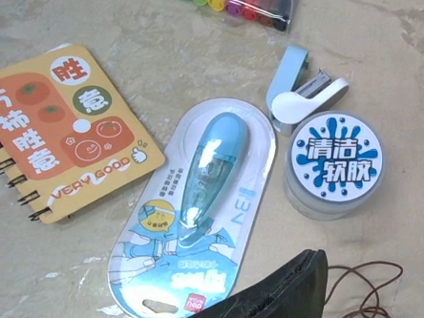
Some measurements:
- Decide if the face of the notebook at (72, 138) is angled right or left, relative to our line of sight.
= left
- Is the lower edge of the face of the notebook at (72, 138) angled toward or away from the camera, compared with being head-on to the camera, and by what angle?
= 20° toward
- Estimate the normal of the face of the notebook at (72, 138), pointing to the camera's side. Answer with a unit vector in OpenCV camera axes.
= x=-0.09, y=-0.29, z=-0.95
